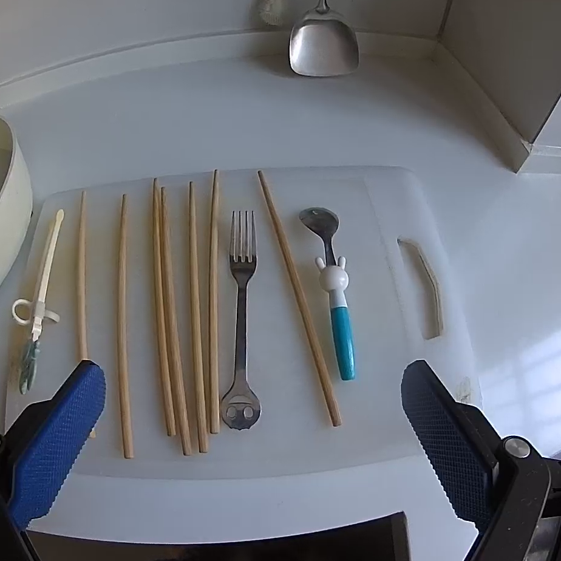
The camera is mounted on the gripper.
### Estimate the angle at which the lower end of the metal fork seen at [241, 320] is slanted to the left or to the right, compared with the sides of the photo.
To the left by 1 deg

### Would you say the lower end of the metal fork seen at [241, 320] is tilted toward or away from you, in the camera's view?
Toward me

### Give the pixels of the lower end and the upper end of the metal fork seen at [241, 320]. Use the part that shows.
[239, 430] and [244, 210]

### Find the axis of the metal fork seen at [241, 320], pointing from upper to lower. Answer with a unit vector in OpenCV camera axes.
(0.03, 0.89, -0.45)

